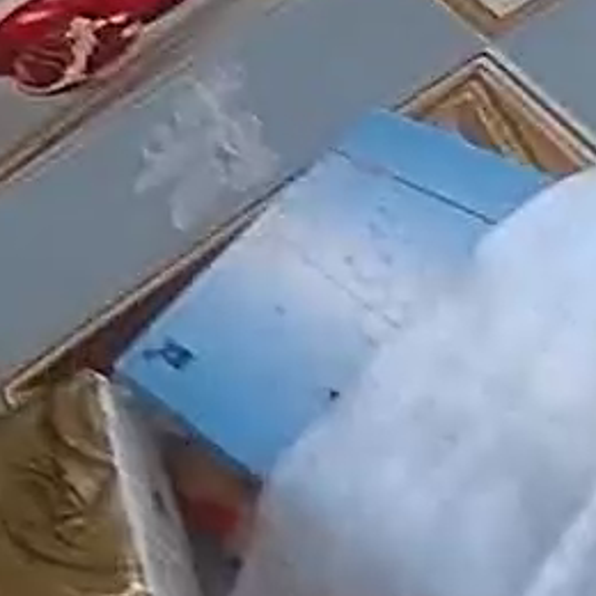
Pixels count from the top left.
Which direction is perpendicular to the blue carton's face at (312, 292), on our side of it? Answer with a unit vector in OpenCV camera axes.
[-0.46, -0.64, -0.62]
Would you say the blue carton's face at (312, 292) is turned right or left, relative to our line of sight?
left
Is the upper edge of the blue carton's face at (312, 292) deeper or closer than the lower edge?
deeper
